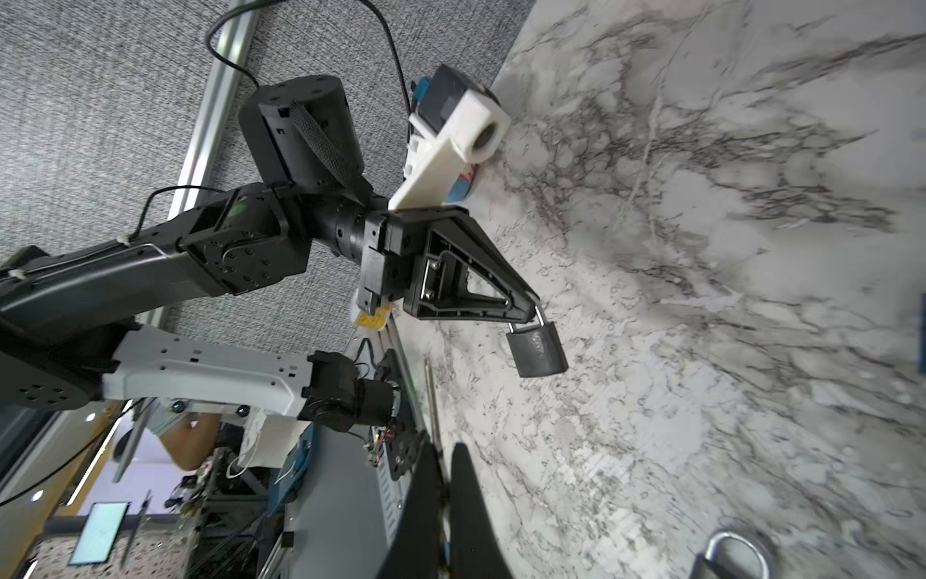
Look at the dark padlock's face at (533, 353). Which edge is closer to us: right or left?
Right.
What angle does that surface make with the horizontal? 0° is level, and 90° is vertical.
32°.
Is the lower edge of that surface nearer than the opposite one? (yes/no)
No.
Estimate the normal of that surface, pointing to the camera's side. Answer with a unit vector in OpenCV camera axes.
[-0.66, 0.19, -0.73]
